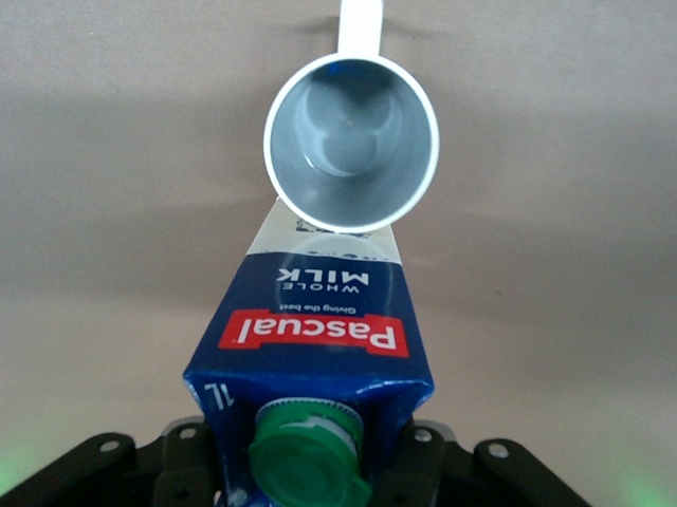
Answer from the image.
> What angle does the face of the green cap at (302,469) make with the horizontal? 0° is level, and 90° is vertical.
7 deg
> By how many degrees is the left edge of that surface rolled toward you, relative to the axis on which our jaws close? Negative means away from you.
-7
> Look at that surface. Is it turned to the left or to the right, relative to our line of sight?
left
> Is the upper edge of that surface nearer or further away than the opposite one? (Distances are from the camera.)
nearer
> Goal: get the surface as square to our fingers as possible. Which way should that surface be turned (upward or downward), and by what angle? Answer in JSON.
{"turn": "up", "degrees": 18}
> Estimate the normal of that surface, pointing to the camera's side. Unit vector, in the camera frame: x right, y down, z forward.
[-0.13, 0.38, -0.91]
